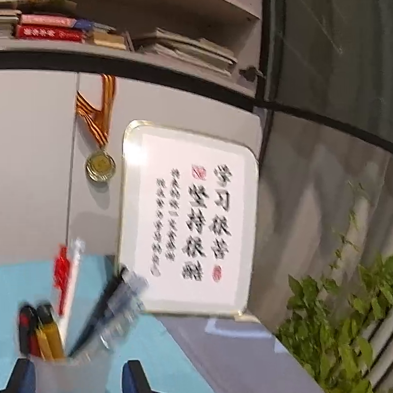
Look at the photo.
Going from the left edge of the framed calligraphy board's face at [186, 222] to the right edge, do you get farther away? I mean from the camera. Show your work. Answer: Normal (right, down, forward): (0.40, -0.14, -0.91)
Result: yes
